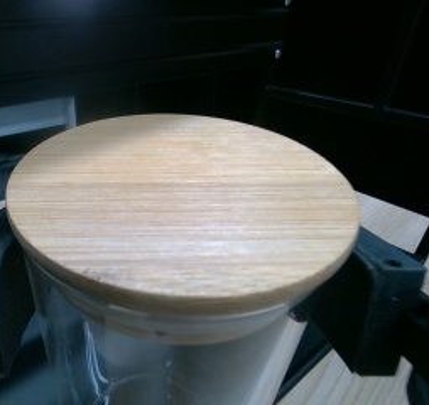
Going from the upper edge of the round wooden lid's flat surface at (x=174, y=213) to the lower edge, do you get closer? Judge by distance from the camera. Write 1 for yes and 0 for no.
1
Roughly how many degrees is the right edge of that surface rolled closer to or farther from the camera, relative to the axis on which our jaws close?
Farther by 1°
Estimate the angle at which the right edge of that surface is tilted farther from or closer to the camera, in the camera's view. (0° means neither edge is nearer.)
Farther by 8°
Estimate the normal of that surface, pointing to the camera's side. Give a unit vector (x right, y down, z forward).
x=0.15, y=-0.81, z=-0.57
